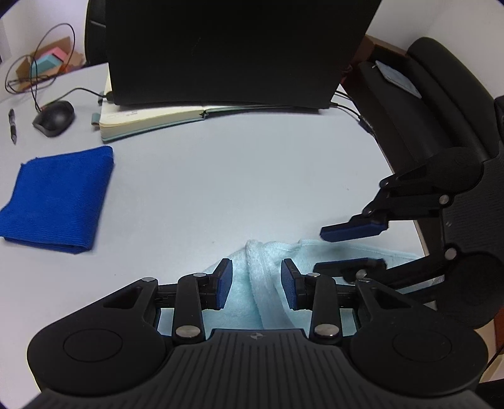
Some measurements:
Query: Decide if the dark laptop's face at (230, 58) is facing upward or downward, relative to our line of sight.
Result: Downward.
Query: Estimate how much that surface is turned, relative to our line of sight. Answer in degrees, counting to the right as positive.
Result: 9
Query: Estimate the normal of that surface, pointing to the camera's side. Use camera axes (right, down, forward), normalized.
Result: x=0.21, y=0.87, z=-0.45
